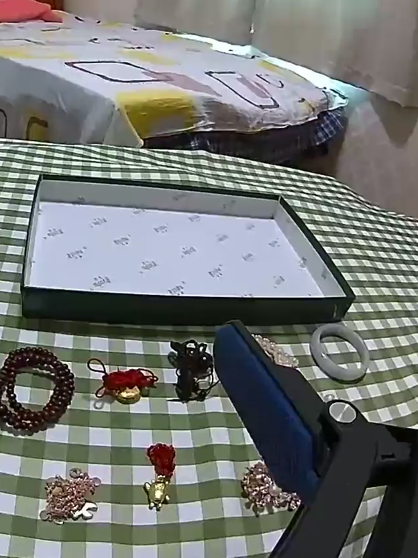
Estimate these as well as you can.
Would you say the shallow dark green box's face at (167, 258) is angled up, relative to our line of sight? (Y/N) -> Y
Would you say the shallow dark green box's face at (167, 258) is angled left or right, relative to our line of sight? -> right
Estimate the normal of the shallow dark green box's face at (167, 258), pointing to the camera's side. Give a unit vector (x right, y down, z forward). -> (0.28, -0.76, -0.58)
